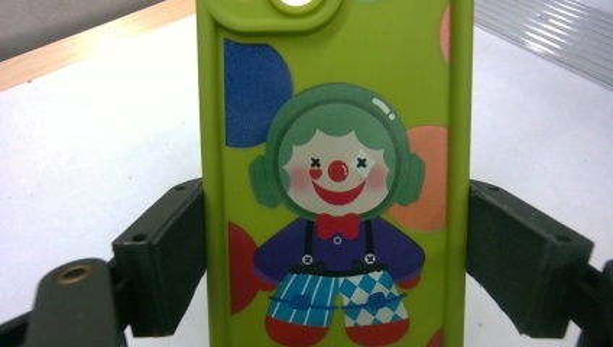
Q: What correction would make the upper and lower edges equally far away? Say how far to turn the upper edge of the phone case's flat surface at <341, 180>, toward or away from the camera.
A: turn it away from the camera by 7 degrees
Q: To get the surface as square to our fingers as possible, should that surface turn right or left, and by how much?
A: 0 degrees
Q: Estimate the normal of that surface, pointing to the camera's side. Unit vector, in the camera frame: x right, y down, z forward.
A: x=0.01, y=0.11, z=-0.99
